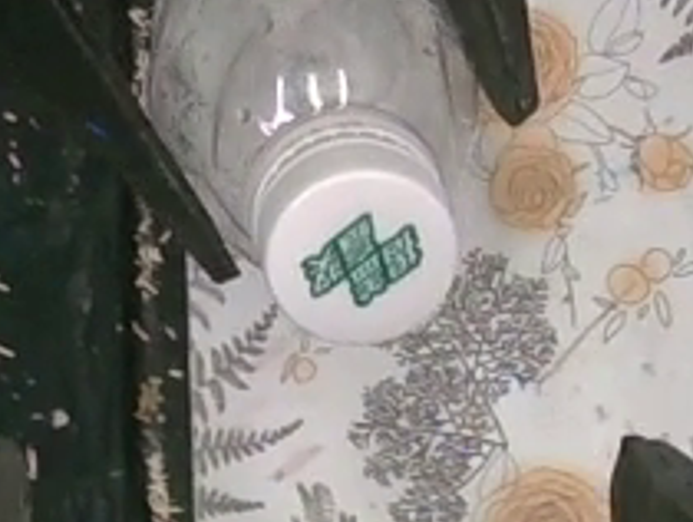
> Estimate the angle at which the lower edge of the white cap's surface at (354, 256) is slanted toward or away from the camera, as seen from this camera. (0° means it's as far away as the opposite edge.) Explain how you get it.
Normal (right, down, forward): x=0.11, y=0.42, z=-0.90
Result: 25° away
